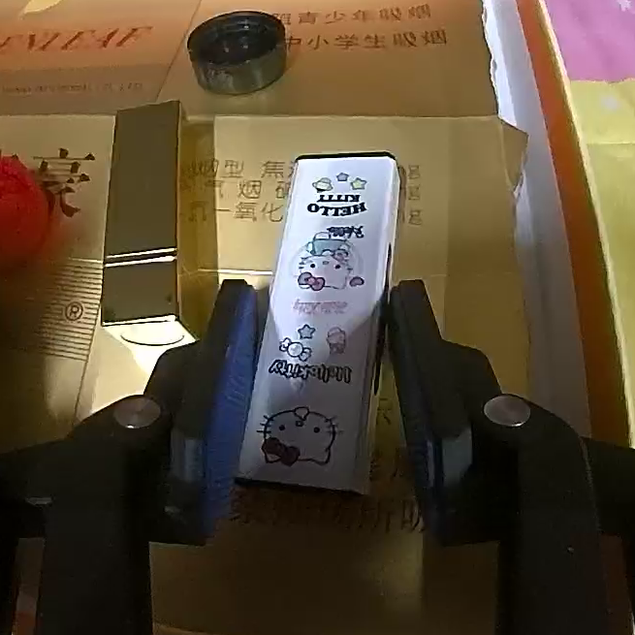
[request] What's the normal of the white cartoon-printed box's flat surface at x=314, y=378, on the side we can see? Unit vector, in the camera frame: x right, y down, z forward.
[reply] (-0.06, -0.26, -0.96)
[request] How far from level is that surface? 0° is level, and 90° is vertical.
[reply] 9°.
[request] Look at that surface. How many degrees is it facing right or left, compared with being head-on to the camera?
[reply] 4° left.
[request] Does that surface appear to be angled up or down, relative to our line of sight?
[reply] Up.
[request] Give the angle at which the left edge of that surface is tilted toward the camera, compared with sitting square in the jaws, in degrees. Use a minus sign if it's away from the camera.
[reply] -3
